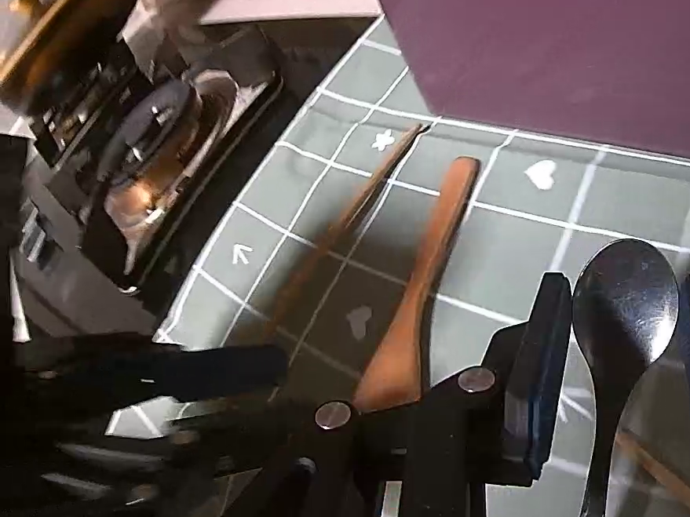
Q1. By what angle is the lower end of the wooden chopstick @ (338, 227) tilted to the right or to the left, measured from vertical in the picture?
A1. left by 38°

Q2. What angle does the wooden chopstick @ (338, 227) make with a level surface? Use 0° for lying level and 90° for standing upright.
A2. 2°

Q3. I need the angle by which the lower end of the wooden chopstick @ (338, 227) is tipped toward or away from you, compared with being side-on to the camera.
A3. toward by 7°

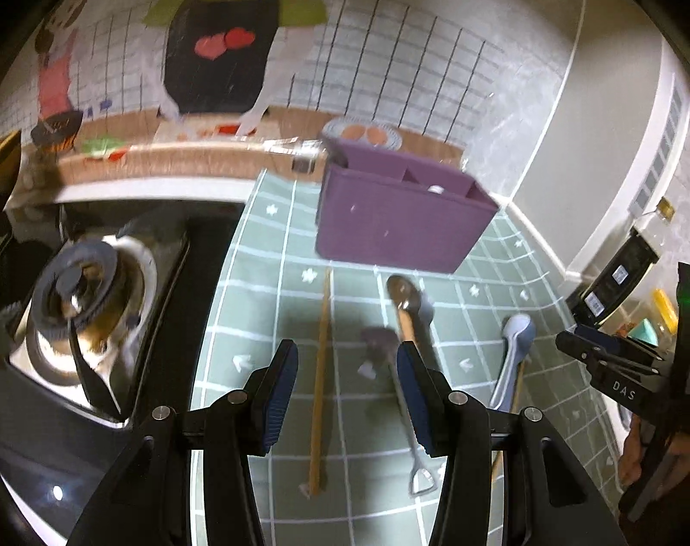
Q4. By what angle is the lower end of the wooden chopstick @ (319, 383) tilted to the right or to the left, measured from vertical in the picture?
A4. left by 4°

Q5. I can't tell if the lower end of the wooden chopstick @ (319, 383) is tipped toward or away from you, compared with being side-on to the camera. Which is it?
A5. toward

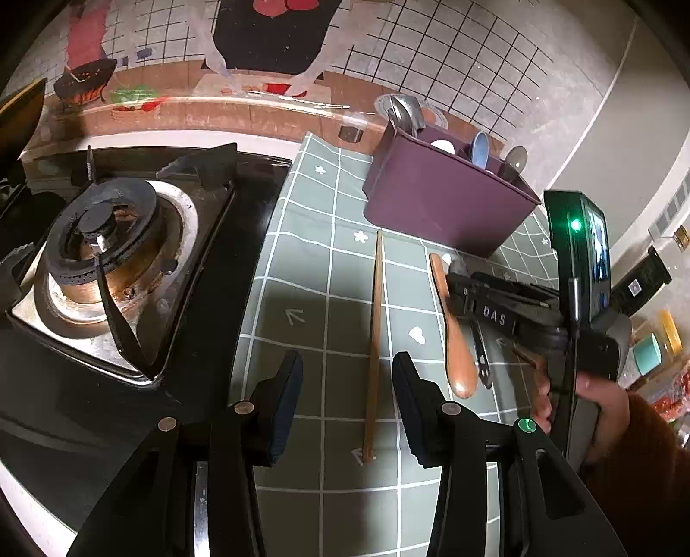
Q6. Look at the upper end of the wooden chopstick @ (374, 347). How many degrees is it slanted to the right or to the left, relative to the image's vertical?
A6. right by 3°

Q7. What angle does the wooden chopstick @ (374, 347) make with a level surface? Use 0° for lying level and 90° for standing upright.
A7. 0°

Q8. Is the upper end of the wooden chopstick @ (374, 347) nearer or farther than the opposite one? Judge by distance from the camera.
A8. farther

